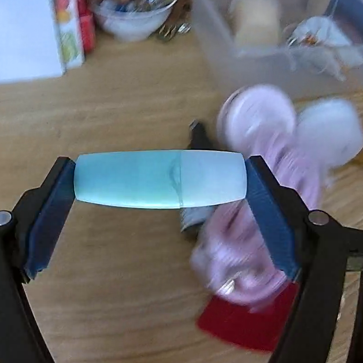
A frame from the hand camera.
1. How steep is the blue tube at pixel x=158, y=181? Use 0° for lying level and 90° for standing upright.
7°
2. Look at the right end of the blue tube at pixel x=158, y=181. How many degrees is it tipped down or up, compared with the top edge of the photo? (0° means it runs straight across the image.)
0°
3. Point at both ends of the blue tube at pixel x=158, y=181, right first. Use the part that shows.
x=247, y=177 and x=69, y=178
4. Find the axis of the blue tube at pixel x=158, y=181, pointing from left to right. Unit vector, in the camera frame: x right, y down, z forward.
(1.00, -0.02, -0.02)
